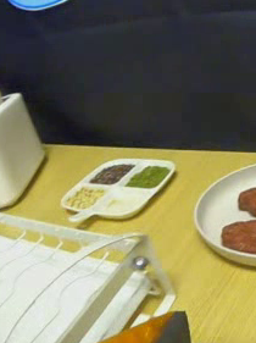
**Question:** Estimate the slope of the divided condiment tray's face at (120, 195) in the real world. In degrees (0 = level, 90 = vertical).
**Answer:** 1 deg

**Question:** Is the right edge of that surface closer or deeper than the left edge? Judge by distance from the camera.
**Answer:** closer

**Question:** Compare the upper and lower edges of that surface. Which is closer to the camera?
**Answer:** lower

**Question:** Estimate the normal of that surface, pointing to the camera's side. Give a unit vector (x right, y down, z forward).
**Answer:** [-0.29, -0.84, -0.45]

